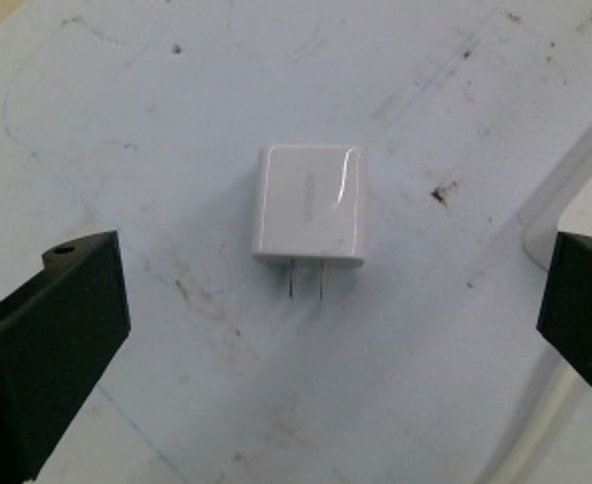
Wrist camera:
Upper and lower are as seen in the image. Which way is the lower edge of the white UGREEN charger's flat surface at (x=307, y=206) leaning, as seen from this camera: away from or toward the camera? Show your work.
Normal (right, down, forward): (-0.10, -0.21, -0.97)
Result: toward
